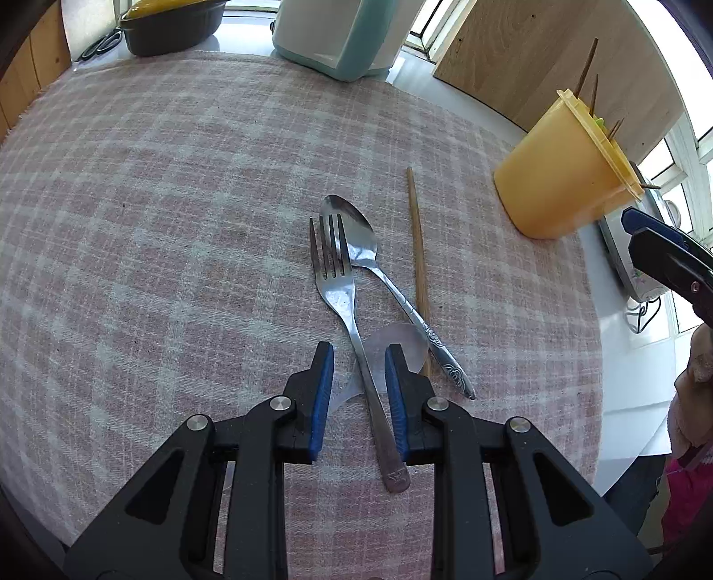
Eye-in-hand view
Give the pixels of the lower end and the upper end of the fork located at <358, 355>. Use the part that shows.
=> <402, 491> and <317, 216>
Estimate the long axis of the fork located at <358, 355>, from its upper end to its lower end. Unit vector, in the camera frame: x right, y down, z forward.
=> (0.29, 0.94, -0.20)
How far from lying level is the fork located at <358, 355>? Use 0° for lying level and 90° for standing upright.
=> 1 deg
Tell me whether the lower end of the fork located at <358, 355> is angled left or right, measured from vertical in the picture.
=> Right
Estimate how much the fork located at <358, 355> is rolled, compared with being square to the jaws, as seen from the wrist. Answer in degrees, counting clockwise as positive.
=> -19
